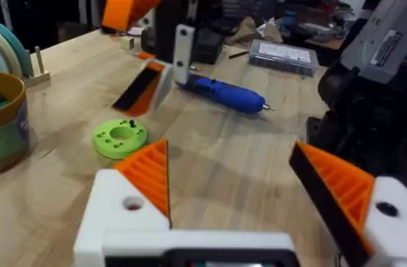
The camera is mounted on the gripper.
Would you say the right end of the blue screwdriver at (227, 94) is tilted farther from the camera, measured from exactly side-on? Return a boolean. False
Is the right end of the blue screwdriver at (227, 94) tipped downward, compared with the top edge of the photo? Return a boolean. True
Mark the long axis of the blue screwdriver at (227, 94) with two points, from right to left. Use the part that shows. (274, 110) and (183, 80)
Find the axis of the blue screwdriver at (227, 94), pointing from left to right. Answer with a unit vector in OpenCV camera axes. (0.87, 0.37, -0.31)
